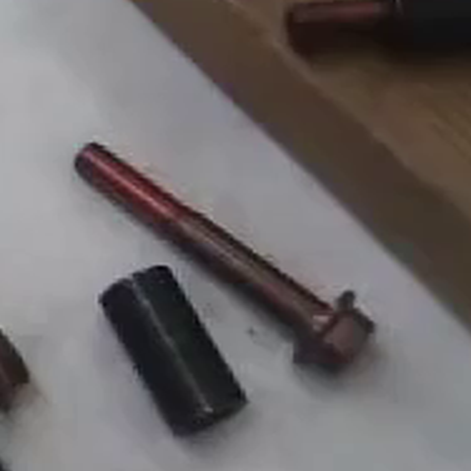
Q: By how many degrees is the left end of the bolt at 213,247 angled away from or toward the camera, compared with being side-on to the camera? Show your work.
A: Ends: left 79,152; right 359,352
Axis, right to left (right, down, forward): (-0.80, -0.59, 0.13)
Result: away from the camera by 8 degrees
